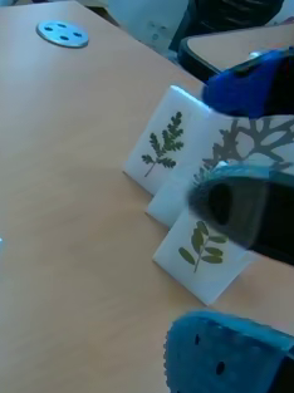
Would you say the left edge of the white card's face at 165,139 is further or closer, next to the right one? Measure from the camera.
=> further
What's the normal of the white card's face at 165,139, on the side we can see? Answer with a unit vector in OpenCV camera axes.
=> [-0.53, 0.16, -0.83]
